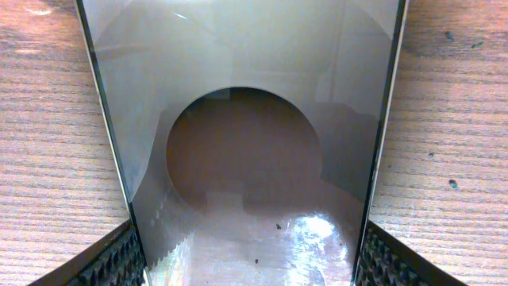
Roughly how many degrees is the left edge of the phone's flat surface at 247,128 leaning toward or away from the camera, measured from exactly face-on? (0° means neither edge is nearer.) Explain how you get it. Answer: Normal (right, down, forward): [-0.03, 0.37, -0.93]
Result: 3° away from the camera
